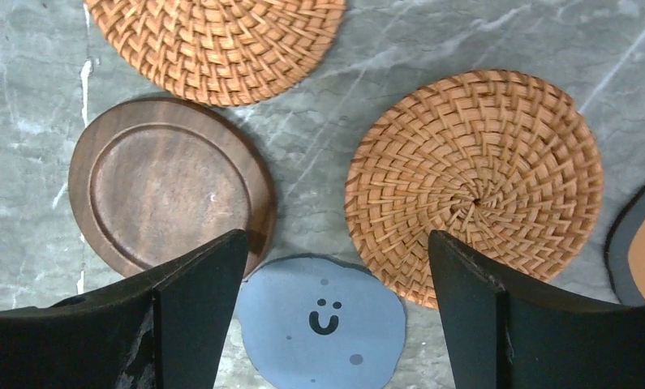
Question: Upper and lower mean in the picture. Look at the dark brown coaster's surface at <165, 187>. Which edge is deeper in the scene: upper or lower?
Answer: The lower edge.

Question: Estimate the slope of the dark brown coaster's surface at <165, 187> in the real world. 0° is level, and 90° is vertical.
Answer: 0 degrees.

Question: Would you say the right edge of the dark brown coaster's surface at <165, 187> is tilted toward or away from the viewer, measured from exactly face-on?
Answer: Toward the viewer.

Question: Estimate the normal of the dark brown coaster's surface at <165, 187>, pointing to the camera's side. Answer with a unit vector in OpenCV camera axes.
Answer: [-0.10, 0.31, -0.95]

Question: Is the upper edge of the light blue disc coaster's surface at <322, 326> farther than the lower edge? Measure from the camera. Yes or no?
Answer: No.

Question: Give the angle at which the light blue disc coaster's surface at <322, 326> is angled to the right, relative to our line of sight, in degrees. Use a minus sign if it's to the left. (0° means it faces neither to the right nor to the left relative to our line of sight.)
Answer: -6

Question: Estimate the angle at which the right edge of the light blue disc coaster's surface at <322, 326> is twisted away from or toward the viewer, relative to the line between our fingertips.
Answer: 1 degree toward the viewer.

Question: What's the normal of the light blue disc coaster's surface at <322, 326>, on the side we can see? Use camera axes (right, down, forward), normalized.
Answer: [-0.09, 0.30, -0.95]

